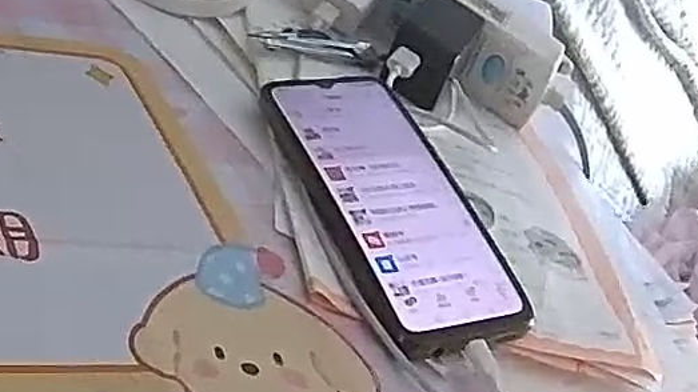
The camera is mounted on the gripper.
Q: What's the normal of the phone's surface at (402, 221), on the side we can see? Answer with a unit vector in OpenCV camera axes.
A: x=0.30, y=-0.73, z=-0.62
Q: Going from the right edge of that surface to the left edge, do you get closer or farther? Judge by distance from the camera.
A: Closer
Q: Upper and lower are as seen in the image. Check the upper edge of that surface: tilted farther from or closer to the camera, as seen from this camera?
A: Farther from the camera
